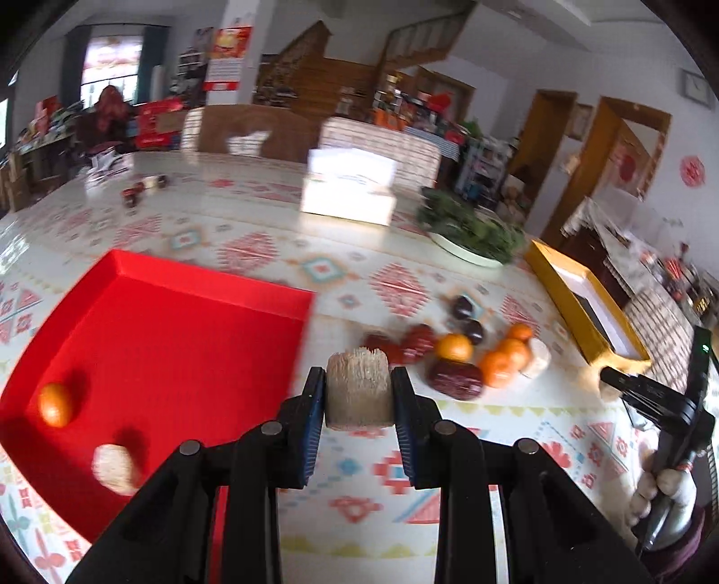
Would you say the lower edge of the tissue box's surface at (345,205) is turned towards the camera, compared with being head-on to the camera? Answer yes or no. No.
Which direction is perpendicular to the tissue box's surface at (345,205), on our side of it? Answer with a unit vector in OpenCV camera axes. x=0.13, y=0.62, z=-0.77
